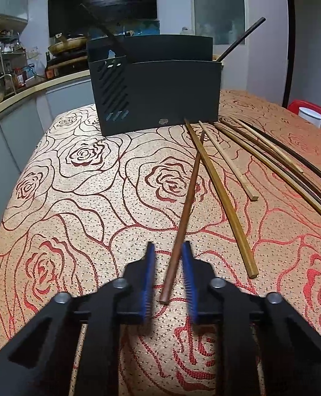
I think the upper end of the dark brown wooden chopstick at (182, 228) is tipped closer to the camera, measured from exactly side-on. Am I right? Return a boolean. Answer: false
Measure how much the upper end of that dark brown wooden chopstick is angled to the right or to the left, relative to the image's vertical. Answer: 13° right
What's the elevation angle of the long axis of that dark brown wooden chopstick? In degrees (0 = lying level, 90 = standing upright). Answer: 1°
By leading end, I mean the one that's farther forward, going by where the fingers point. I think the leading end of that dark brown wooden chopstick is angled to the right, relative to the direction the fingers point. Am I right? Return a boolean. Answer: true
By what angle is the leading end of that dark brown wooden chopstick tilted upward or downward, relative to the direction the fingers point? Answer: 30° up
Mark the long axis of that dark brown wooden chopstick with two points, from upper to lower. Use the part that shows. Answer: (199, 151) and (163, 304)
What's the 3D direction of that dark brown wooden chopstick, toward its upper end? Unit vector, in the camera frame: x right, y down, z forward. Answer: (0.26, -0.67, 0.70)
